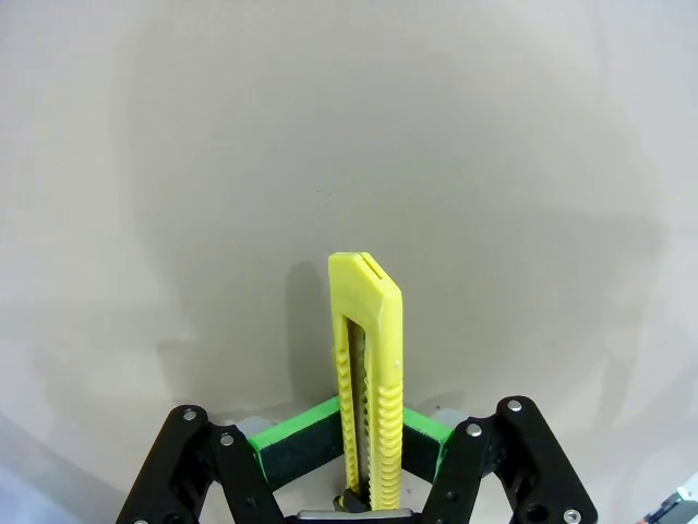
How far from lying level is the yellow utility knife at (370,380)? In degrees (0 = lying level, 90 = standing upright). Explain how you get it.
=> Ends: lower (373,509); upper (365,250)
Axis, upper to lower (right, down, forward): x=0.05, y=0.92, z=0.39
Up: x=0.09, y=0.40, z=-0.91
Result: 2°
